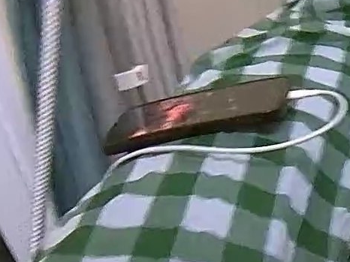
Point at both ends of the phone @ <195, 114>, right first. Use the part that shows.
<291, 94> and <102, 140>
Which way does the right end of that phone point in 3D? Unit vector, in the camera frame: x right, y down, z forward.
(0.95, -0.19, -0.24)
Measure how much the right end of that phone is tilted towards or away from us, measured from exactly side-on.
12 deg towards us
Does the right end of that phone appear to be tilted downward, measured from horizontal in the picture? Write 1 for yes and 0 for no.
0
